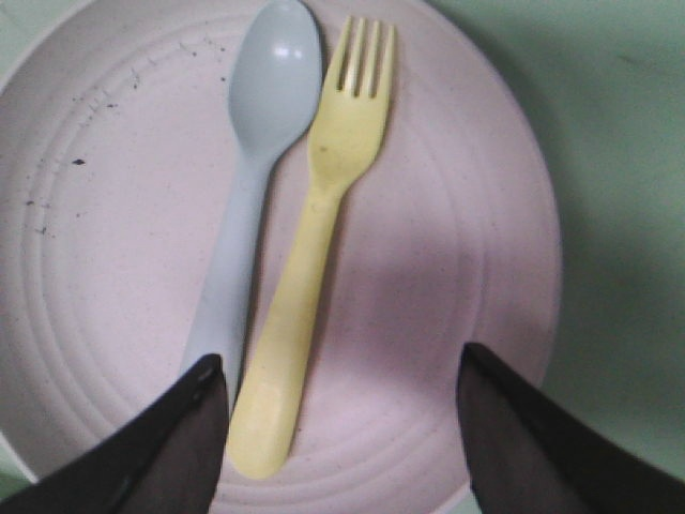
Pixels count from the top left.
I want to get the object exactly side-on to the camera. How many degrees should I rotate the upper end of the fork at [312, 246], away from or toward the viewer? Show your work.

Ends: upper [378, 21]; lower [244, 476]
Axis, lower to upper (right, down, forward): (0.28, -0.96, -0.05)
Result: Turn it 3° away from the viewer

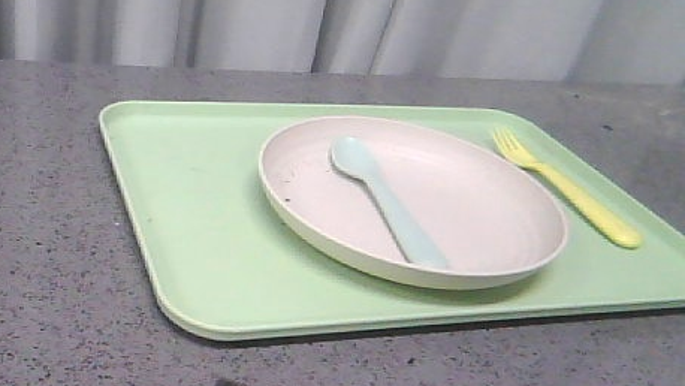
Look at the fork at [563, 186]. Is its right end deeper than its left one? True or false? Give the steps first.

Ends: right [639, 245]; left [492, 132]
Axis, left to right (right, down, forward): (0.40, 0.49, -0.77)
Result: False

